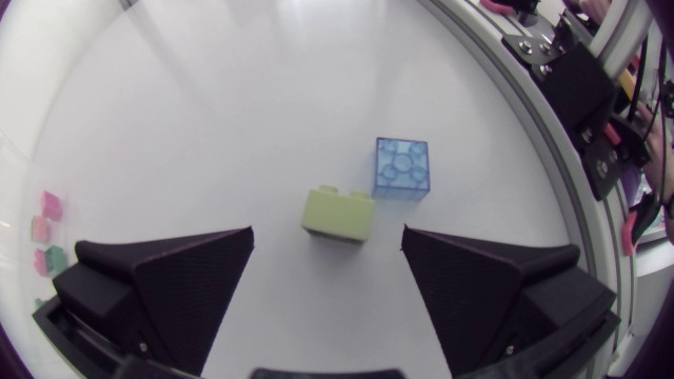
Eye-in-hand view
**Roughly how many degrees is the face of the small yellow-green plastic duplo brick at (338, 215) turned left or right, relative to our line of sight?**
1 degree left

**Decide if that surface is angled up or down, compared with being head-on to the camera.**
up

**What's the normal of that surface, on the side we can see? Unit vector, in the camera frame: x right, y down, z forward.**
x=-0.03, y=-0.32, z=-0.95

